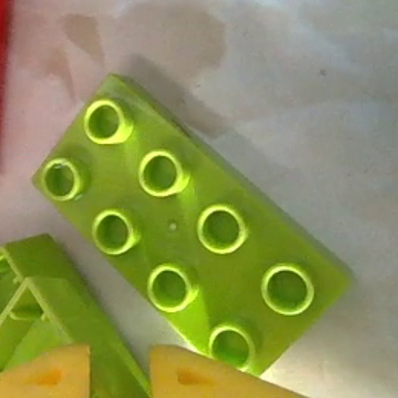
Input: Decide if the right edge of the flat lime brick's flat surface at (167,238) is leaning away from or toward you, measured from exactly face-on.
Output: Toward me
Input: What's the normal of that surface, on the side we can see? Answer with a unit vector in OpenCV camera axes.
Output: [-0.28, 0.05, -0.96]
